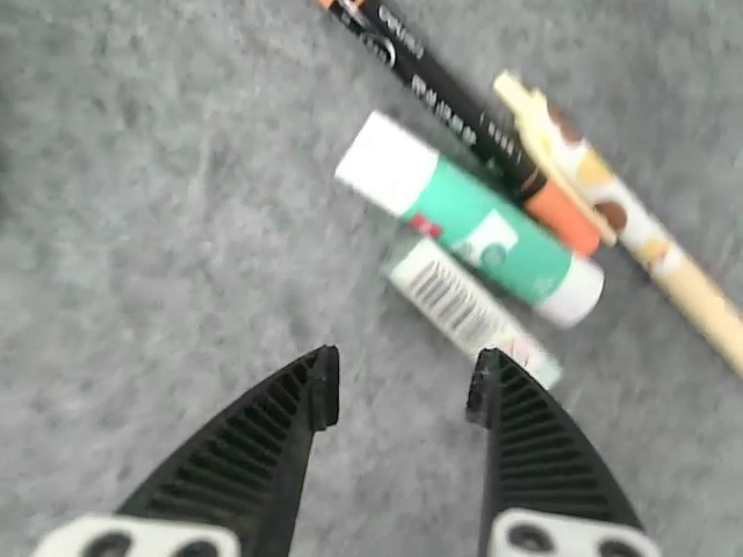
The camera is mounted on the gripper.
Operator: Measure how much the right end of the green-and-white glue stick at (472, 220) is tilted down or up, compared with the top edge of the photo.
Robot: down by 36 degrees
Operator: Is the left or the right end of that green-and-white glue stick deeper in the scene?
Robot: the right end
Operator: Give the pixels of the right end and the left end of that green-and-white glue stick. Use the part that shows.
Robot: (593, 307) and (355, 137)
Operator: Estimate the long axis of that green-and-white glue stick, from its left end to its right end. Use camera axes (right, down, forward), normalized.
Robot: x=0.82, y=0.53, z=0.20
